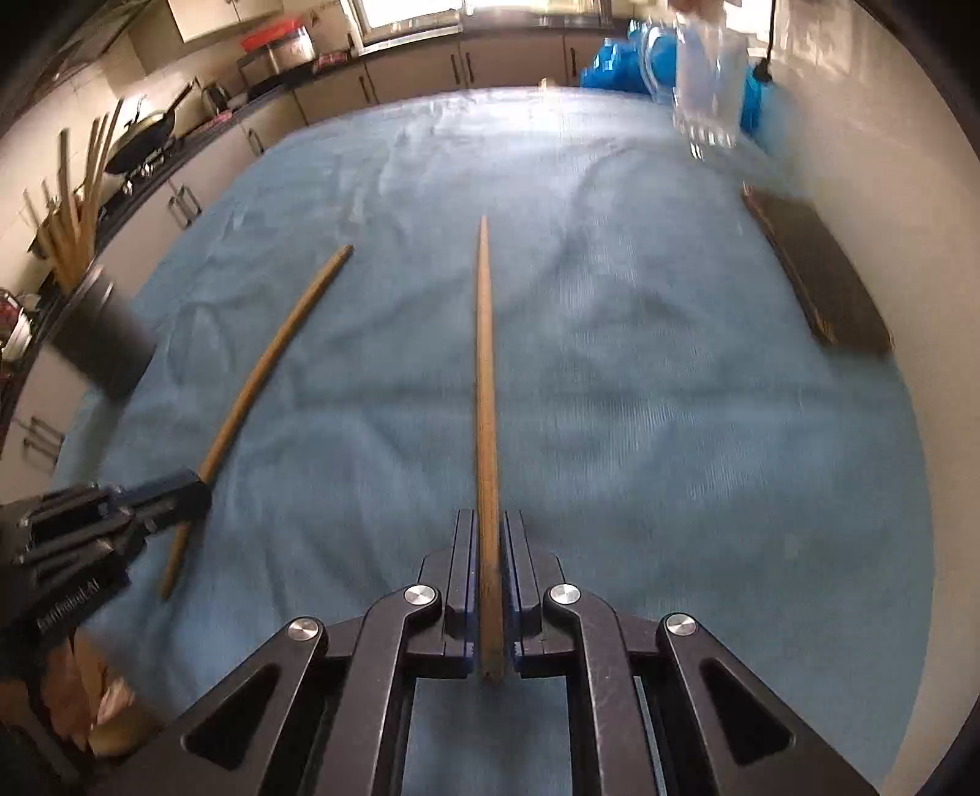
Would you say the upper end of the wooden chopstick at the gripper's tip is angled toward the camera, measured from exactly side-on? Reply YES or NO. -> NO
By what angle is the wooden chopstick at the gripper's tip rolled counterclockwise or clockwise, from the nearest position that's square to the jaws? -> 2 degrees counterclockwise.
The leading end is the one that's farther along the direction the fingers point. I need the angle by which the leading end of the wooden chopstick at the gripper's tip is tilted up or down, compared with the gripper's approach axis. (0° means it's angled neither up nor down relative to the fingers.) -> 46 degrees up.
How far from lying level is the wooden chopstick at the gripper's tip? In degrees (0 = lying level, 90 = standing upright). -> 2 degrees.
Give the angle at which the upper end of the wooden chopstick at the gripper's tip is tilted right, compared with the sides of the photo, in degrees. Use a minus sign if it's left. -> -2
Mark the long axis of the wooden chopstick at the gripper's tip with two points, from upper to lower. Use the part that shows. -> <480, 216> and <493, 681>
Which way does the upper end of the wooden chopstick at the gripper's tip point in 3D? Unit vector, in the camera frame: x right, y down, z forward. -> [-0.03, -0.84, 0.54]
